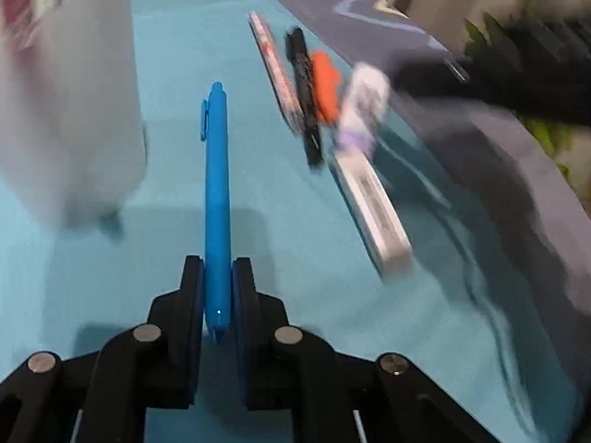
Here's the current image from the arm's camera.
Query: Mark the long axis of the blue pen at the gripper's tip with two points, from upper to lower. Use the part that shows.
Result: column 215, row 82 and column 219, row 341
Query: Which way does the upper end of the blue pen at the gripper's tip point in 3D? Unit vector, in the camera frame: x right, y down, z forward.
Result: (-0.14, -0.87, 0.48)
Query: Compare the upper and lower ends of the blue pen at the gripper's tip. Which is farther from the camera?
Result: the upper end
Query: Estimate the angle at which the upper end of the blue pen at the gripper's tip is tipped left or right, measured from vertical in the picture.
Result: left by 1 degree
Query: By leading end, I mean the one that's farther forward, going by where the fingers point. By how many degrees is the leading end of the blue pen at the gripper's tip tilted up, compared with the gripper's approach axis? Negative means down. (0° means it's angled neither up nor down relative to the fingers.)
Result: 38
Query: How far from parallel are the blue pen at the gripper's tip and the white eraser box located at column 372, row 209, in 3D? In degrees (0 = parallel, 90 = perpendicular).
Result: 12 degrees
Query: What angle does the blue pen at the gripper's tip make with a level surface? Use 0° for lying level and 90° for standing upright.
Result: 0 degrees
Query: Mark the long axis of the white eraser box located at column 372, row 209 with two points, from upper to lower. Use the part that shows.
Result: column 338, row 147 and column 402, row 271
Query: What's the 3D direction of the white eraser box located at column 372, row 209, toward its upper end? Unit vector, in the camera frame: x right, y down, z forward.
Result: (-0.34, -0.84, 0.42)
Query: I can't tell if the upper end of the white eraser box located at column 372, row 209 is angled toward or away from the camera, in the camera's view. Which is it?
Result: away from the camera
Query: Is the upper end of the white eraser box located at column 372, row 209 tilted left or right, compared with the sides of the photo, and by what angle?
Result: left by 27 degrees
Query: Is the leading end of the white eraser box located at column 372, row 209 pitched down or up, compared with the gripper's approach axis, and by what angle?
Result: up by 38 degrees
